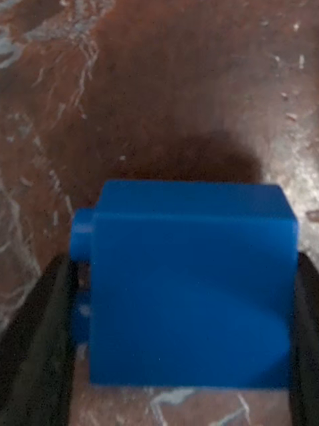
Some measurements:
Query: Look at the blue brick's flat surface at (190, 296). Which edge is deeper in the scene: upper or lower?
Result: Lower
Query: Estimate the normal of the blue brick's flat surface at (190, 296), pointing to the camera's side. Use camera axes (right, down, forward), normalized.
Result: (-0.04, 0.39, -0.92)
